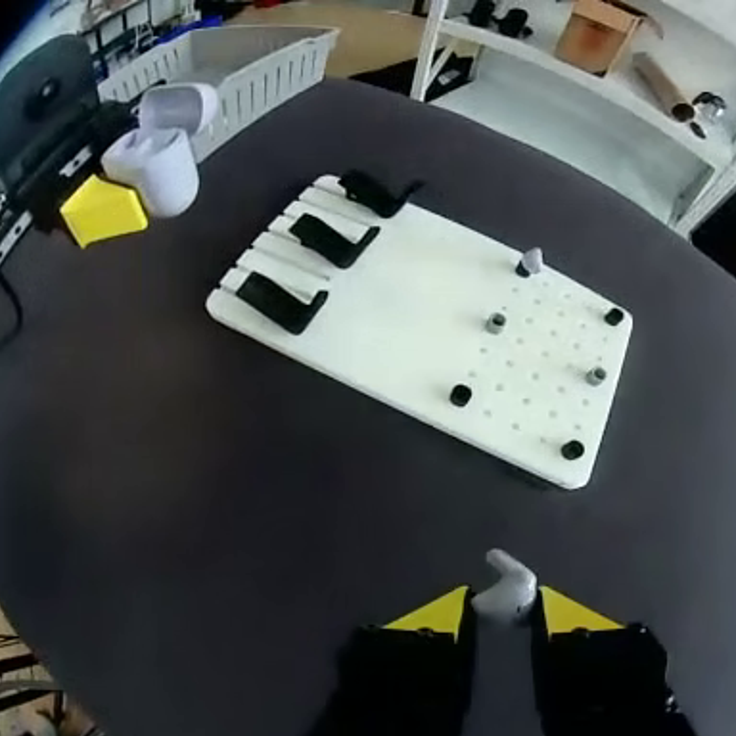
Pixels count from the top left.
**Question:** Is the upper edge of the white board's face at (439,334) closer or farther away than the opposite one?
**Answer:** Farther away.

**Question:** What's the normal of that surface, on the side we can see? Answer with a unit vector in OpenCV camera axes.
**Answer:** [-0.03, -0.42, -0.91]

